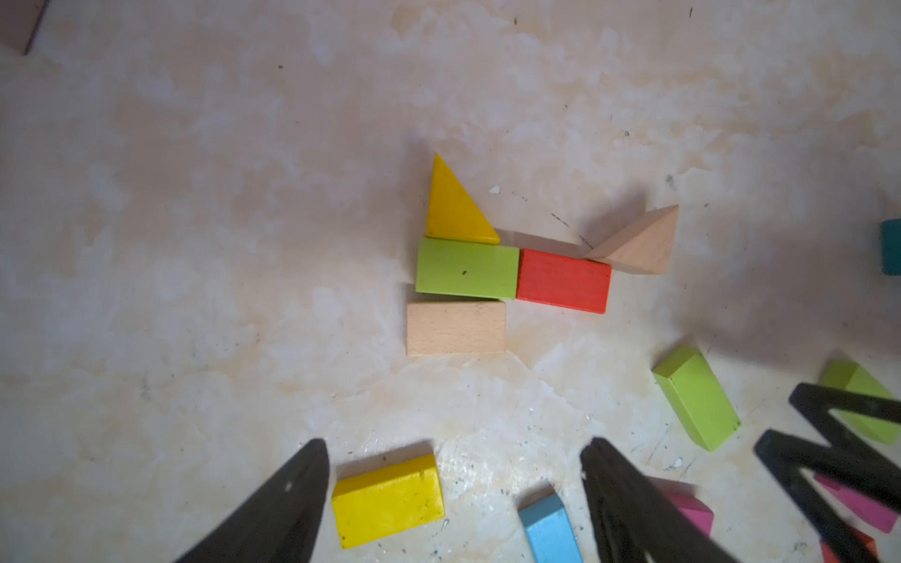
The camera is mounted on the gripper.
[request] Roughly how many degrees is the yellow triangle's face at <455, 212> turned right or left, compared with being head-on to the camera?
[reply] Right by 6 deg
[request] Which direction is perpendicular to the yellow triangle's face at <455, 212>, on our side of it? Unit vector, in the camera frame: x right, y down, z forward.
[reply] x=0.09, y=0.01, z=-1.00
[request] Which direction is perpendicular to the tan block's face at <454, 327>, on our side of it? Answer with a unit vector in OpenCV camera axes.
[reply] x=0.12, y=0.03, z=-0.99
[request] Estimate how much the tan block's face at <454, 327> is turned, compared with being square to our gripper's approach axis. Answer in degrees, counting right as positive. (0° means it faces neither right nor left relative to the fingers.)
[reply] 9
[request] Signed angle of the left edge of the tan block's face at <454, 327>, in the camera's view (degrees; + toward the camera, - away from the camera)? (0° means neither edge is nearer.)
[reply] 8
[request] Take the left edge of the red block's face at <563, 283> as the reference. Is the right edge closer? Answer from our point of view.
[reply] No
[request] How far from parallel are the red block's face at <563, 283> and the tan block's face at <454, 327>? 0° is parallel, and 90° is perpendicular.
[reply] 1 deg
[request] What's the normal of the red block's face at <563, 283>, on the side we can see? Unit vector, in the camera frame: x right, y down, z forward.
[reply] x=0.13, y=0.02, z=-0.99
